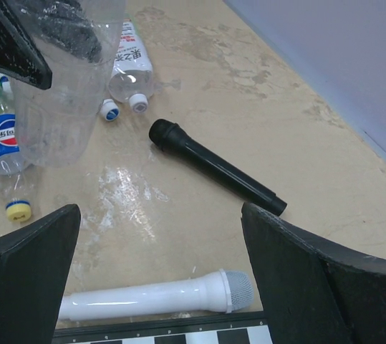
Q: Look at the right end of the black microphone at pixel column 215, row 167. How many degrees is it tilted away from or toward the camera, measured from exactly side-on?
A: 5 degrees toward the camera
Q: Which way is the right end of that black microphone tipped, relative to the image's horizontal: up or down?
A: down
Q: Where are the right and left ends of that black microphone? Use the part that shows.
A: column 283, row 210 and column 151, row 126
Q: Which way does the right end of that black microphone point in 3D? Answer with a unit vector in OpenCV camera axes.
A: (0.83, 0.54, -0.14)
